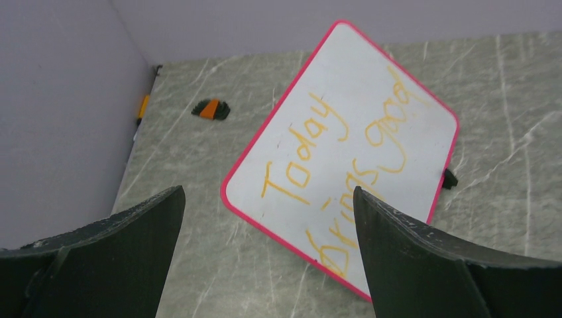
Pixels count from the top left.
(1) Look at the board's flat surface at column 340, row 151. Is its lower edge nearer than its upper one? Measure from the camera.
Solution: yep
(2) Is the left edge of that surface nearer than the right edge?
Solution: yep
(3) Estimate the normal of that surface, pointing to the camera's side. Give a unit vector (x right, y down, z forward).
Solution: (0.35, -0.25, -0.90)
